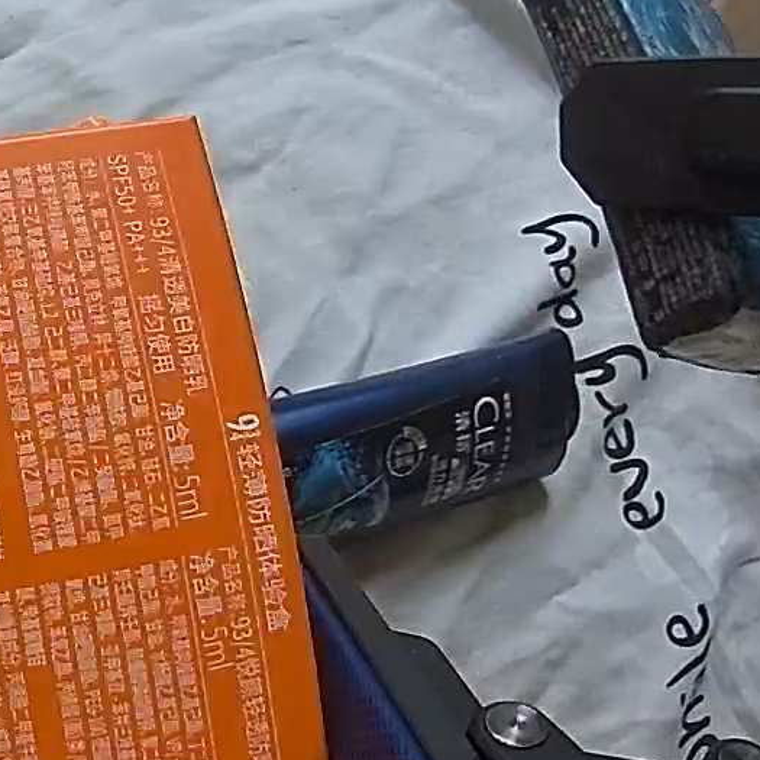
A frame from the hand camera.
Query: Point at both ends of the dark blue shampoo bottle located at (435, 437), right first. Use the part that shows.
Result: (582, 384) and (285, 485)
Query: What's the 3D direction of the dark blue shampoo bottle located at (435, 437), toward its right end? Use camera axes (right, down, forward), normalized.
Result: x=0.81, y=-0.21, z=0.55
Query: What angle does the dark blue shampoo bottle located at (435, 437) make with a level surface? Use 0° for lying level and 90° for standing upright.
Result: 1°
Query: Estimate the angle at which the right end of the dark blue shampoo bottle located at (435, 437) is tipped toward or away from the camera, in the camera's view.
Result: away by 37°
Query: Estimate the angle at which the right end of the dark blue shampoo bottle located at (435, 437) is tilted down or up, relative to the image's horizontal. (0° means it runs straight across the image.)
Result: up by 19°
